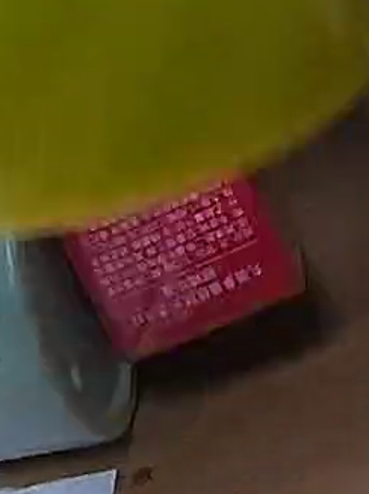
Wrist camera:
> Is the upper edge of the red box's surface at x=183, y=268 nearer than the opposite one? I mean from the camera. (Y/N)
Y
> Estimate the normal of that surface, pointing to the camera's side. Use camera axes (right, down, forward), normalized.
[-0.07, 0.25, -0.96]
